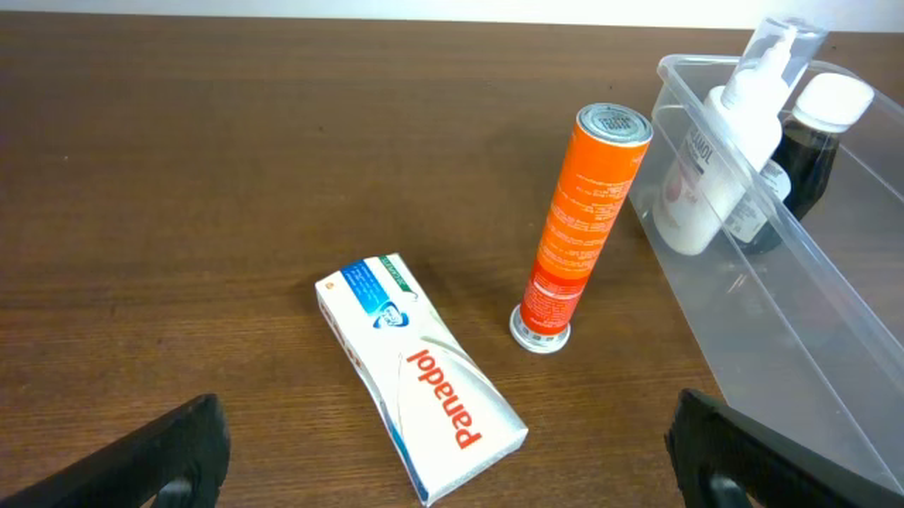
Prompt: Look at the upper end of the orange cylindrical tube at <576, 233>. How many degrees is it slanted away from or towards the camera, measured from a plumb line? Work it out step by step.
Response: Ends: upper <624, 107>; lower <530, 350>
Axis, lower to upper (right, down, forward): (0.06, -0.66, -0.75)
Up: (0.07, -0.67, -0.74)
Result: towards by 1 degree

